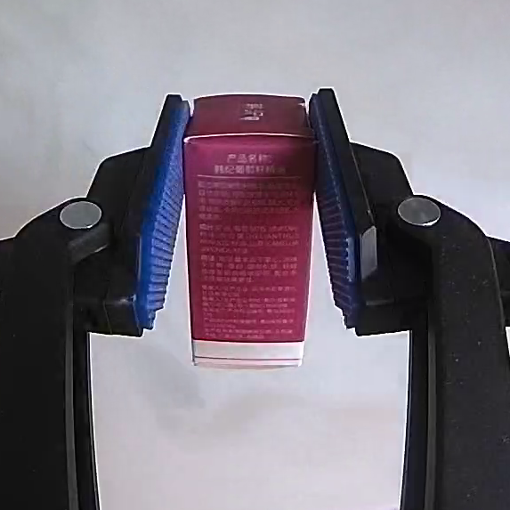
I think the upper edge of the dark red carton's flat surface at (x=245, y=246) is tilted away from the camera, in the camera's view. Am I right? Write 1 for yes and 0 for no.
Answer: 0
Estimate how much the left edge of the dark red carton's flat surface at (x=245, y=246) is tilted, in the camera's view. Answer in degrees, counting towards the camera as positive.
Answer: -7
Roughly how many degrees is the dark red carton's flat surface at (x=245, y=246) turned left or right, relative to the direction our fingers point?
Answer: left by 7°
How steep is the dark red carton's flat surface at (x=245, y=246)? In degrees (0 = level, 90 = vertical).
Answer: 32°
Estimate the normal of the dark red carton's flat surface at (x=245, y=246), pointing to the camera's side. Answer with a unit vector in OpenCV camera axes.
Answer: x=-0.10, y=0.39, z=-0.92
